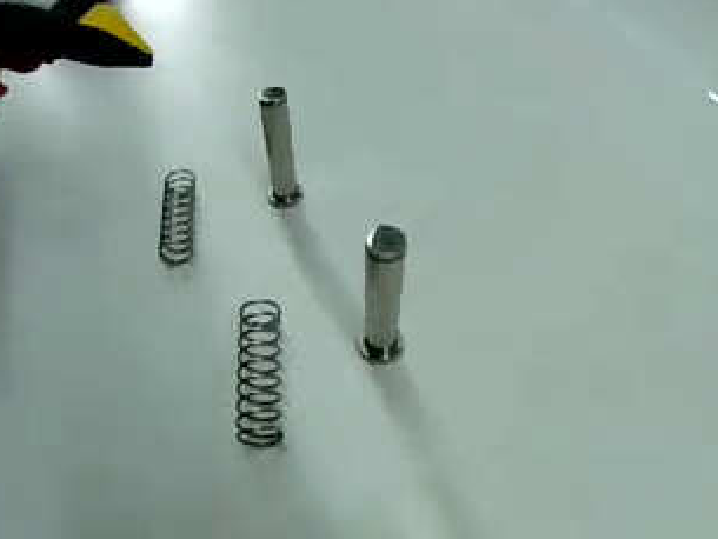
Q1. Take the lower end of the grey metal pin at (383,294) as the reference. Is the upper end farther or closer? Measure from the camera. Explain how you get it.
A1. Ends: upper (385,224); lower (380,363)
Axis, lower to upper (right, down, forward): x=-0.02, y=-0.62, z=-0.78
Result: closer

